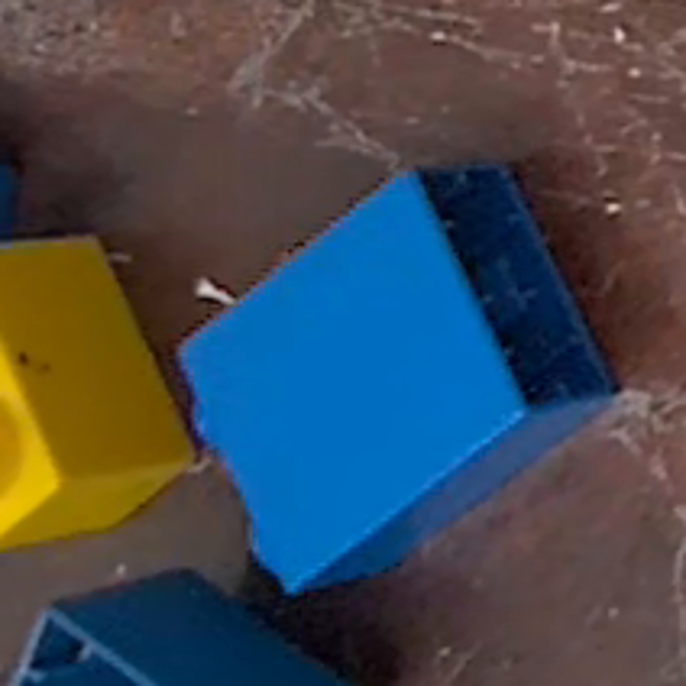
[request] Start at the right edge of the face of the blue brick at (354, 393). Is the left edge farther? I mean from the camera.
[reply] yes
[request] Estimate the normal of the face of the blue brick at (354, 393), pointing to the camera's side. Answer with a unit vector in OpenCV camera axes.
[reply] x=-0.69, y=0.07, z=-0.72
